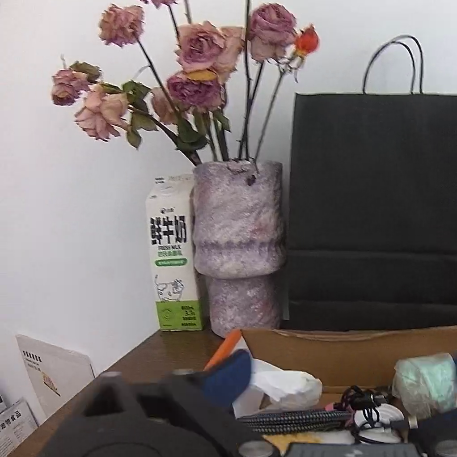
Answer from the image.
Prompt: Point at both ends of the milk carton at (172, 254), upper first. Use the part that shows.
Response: (167, 176) and (183, 332)

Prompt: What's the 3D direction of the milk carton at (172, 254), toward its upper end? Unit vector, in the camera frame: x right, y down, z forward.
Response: [-0.08, -0.99, -0.07]

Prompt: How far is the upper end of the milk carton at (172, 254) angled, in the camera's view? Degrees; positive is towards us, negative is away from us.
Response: 8

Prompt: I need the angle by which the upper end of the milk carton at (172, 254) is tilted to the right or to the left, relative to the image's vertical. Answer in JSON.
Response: {"direction": "left", "degrees": 6}

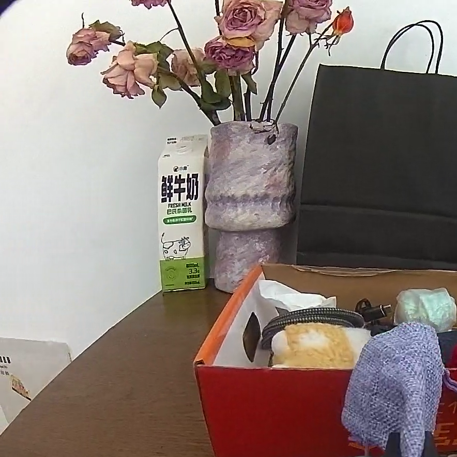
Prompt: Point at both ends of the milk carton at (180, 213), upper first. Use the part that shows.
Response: (182, 136) and (184, 290)

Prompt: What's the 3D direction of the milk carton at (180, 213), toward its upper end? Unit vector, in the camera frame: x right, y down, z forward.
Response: [-0.04, -0.99, -0.11]

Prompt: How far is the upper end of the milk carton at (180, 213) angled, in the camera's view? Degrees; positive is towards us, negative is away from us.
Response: 4

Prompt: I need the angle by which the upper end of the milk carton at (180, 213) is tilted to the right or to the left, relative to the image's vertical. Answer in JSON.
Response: {"direction": "left", "degrees": 1}

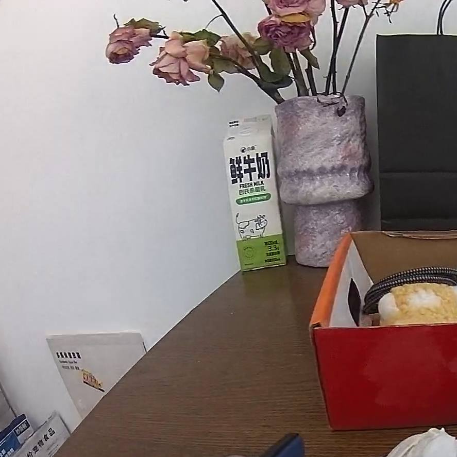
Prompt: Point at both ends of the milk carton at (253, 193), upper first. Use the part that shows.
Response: (246, 117) and (263, 269)

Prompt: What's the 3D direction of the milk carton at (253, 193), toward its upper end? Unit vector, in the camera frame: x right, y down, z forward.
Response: [-0.17, -0.98, -0.12]

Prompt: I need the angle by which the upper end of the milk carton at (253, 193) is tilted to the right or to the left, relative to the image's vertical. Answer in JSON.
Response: {"direction": "left", "degrees": 6}

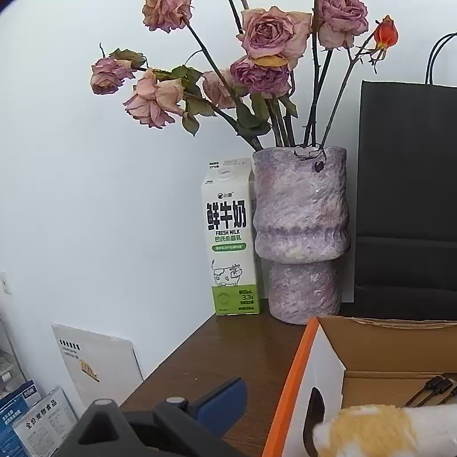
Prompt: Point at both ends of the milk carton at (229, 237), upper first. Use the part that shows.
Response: (224, 160) and (238, 315)

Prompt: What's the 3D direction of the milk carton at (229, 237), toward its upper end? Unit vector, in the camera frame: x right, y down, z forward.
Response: [-0.10, -0.99, -0.14]

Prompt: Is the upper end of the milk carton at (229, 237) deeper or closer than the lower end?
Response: closer

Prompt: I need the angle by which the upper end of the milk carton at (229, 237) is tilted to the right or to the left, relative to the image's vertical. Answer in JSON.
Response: {"direction": "left", "degrees": 5}

